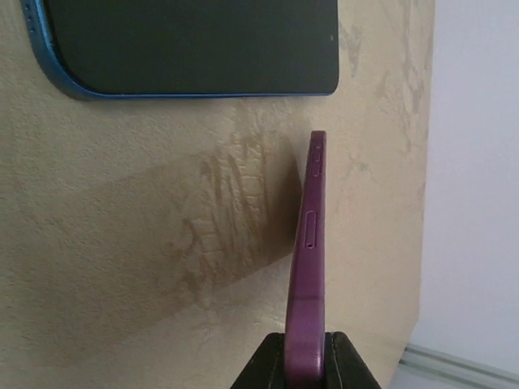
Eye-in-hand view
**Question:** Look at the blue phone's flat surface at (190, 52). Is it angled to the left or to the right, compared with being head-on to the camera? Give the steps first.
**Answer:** Normal (right, down, forward): (0.78, 0.08, -0.61)
Result: to the right

